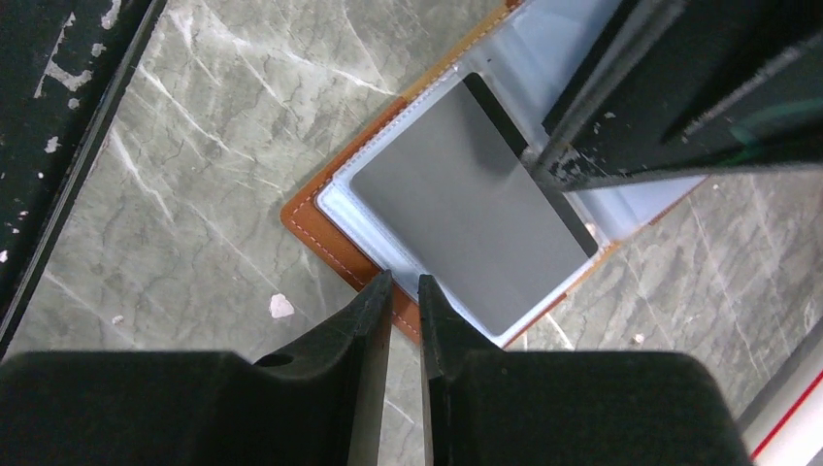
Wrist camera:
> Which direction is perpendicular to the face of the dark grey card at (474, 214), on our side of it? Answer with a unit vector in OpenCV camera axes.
x=0.14, y=0.30, z=-0.94
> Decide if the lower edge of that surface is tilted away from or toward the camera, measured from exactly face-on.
Away
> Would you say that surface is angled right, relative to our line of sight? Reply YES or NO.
YES
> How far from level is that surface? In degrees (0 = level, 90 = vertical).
3°
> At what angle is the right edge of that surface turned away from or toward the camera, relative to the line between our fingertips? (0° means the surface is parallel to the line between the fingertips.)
9° away
